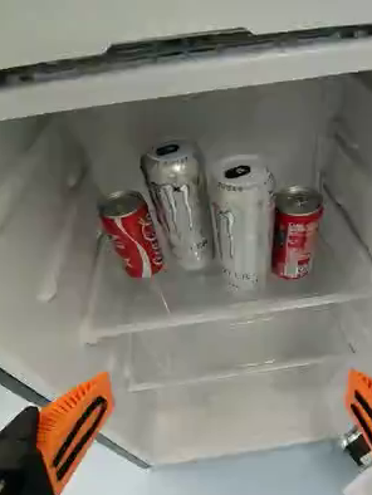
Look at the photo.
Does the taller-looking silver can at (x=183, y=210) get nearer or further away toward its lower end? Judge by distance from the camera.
Further away.
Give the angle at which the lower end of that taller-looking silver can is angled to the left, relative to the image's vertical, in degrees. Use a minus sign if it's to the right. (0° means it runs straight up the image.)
-12
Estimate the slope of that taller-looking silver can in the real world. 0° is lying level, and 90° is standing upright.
88°.
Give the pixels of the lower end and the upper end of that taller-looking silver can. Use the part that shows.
(x=196, y=270) and (x=168, y=141)
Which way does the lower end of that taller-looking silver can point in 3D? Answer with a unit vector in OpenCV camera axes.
x=0.17, y=0.78, z=0.60
